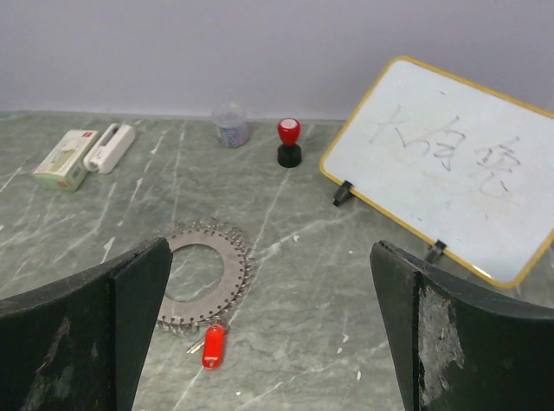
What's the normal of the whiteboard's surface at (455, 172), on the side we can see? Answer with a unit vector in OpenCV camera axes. x=-0.42, y=-0.20, z=-0.88
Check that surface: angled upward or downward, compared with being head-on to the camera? Up
